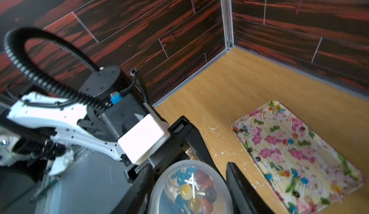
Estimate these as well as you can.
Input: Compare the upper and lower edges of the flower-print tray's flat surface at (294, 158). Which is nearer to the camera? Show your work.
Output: Normal (right, down, forward): (-0.34, -0.56, -0.76)
Result: the lower edge
